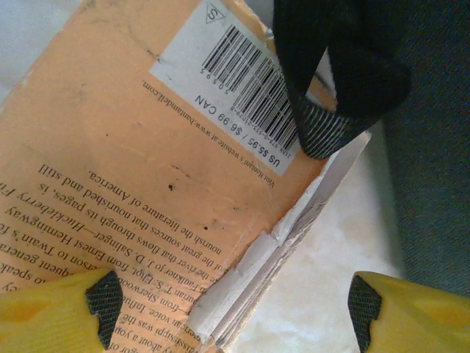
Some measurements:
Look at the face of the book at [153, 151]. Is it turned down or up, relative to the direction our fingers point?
up
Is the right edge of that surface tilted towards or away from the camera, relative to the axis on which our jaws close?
away
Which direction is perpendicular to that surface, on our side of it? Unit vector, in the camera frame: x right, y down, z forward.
[0.31, 0.10, -0.95]
